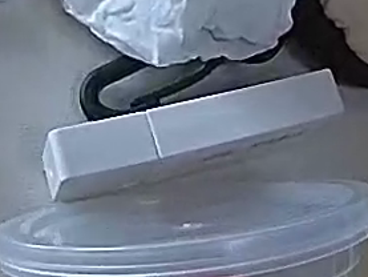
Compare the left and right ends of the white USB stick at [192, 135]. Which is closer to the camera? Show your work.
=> Ends: left [45, 175]; right [339, 91]
Axis, right to left (right, down, forward): [-0.93, 0.26, -0.26]
Result: Left
